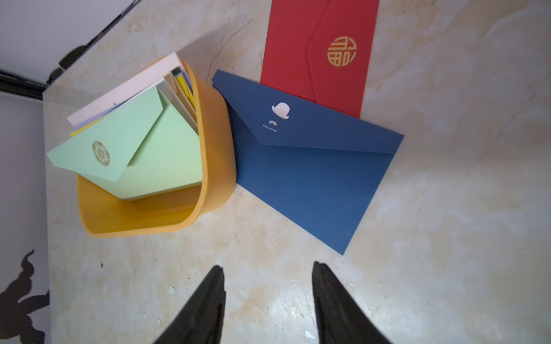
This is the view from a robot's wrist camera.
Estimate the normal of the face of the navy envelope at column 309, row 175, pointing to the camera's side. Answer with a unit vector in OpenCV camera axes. [-0.42, 0.03, -0.91]
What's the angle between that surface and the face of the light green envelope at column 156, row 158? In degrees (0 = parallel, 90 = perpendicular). 50°
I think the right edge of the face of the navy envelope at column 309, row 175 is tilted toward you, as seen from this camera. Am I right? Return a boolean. True
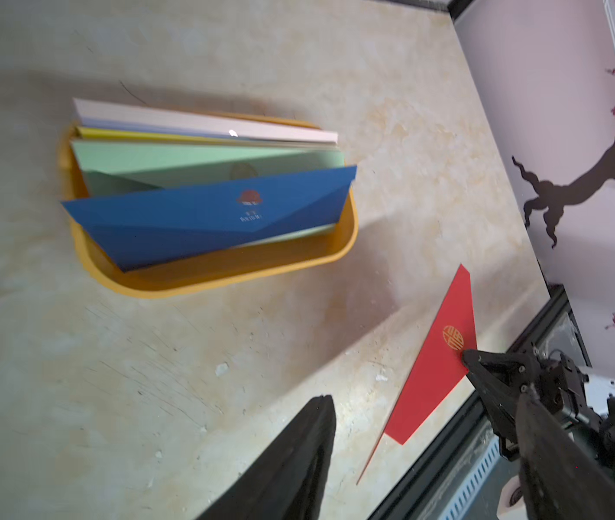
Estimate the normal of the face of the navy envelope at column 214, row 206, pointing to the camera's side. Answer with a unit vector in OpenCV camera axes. [0.37, 0.74, -0.57]
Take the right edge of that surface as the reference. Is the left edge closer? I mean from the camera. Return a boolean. True
